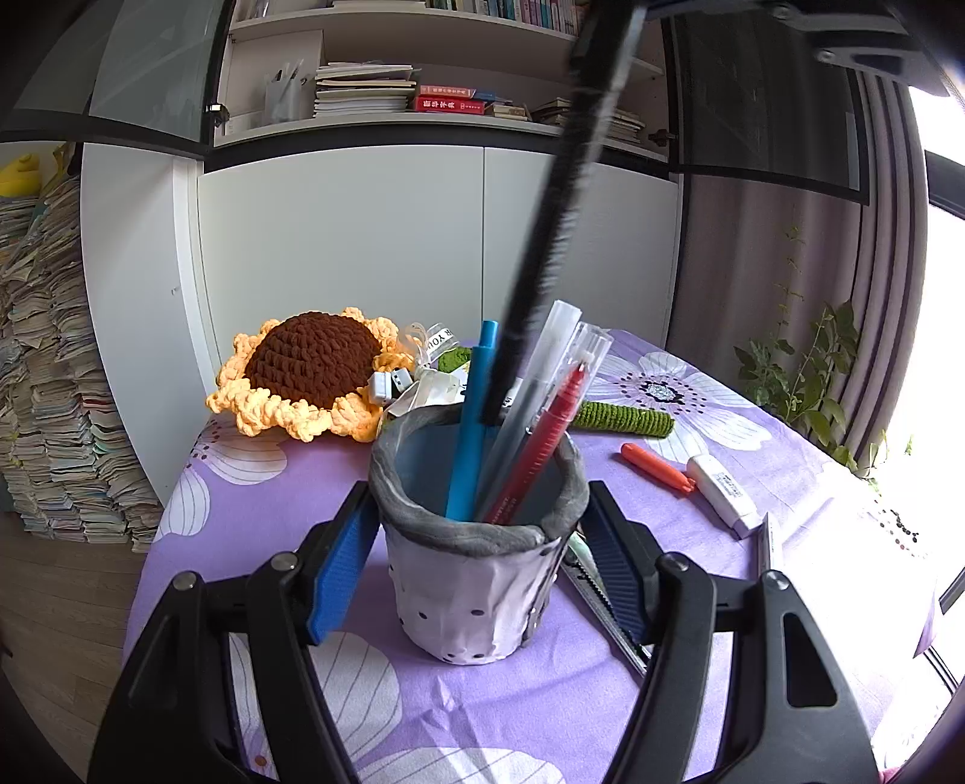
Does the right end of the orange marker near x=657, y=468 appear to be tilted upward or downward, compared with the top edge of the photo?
down
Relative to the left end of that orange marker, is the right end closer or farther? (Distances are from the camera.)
closer
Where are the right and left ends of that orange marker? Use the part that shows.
x=693, y=491 and x=621, y=446
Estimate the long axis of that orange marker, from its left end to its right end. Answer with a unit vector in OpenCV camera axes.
x=0.58, y=0.40, z=-0.71
